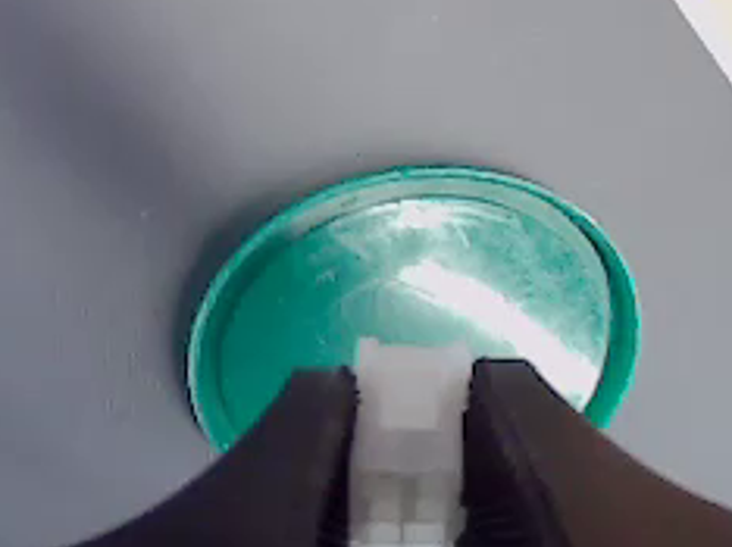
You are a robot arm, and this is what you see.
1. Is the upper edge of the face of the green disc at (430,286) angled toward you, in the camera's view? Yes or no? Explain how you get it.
Normal (right, down, forward): [0.13, 0.33, -0.94]
Result: yes
